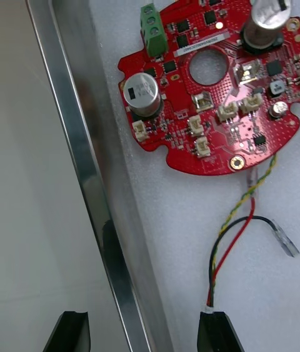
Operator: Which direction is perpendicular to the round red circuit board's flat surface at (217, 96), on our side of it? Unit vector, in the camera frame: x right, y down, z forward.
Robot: x=-0.14, y=-0.06, z=-0.99
